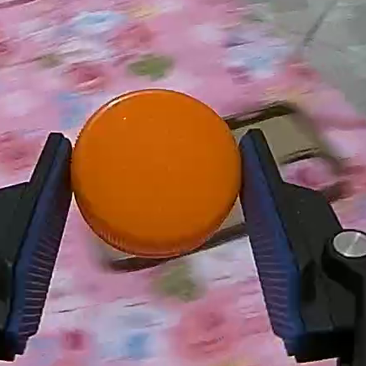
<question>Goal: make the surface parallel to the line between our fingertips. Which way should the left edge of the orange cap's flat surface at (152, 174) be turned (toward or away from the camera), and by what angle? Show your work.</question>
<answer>Normal (right, down, forward): [0.07, -0.15, -0.99]
Line between the fingertips: [1.00, -0.01, 0.07]
Result: 0°</answer>
